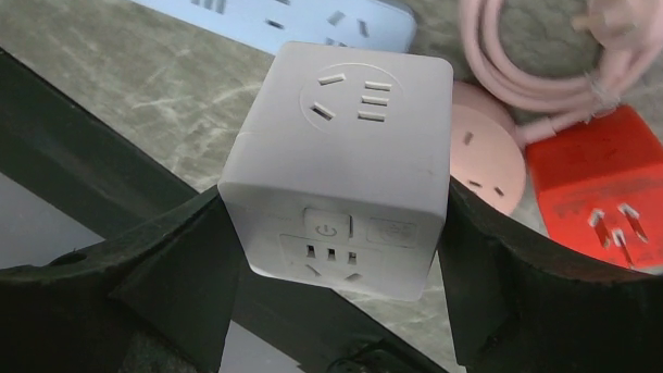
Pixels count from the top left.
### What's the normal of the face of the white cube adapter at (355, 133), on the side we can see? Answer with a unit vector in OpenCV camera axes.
[-0.05, -0.52, -0.85]

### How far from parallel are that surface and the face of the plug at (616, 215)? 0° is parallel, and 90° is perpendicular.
68°

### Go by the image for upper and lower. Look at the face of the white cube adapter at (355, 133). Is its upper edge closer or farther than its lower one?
Farther

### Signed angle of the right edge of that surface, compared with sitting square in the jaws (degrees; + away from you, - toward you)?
0

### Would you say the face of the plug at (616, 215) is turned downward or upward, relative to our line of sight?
Down

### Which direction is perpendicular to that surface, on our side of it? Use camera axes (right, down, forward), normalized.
[-0.24, 0.58, -0.77]

